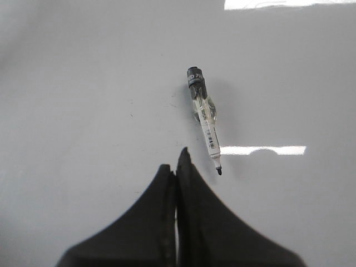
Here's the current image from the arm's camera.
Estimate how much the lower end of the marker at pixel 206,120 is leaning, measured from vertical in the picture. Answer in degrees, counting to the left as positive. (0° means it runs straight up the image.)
-14
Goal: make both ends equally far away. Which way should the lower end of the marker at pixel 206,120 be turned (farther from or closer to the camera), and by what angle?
turn it farther from the camera by 5 deg
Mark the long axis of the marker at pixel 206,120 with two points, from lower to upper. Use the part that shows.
220,175 and 193,66
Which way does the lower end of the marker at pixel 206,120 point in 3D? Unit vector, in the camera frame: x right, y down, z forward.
[0.23, 0.97, -0.07]
